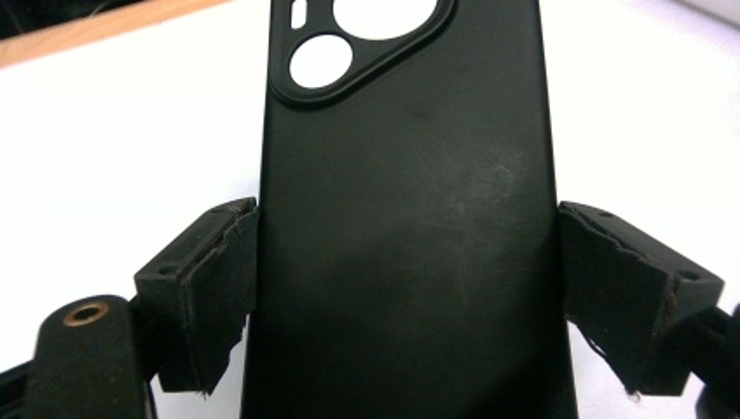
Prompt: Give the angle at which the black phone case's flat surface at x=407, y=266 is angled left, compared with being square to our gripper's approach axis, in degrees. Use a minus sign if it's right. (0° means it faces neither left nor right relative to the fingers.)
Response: 11

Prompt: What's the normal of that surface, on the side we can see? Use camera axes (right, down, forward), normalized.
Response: x=-0.16, y=-0.16, z=-0.97

